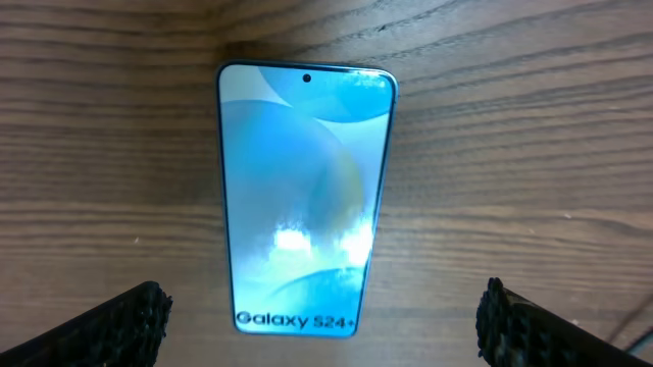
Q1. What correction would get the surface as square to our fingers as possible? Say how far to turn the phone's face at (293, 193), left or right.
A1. 0 degrees

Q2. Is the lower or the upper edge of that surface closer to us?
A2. upper

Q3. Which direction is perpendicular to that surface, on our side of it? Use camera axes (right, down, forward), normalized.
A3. [0.00, 0.44, -0.90]

